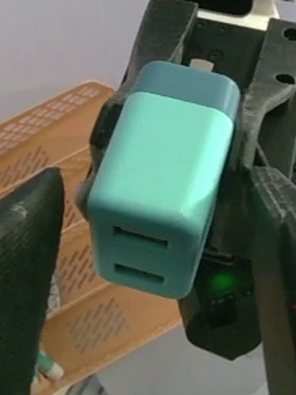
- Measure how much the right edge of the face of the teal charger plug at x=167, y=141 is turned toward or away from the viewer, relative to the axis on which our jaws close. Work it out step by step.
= Normal (right, down, forward): (0.04, -0.49, -0.87)
Line between the fingertips: (1.00, 0.00, -0.05)
Result: Away from the viewer by 5 degrees.
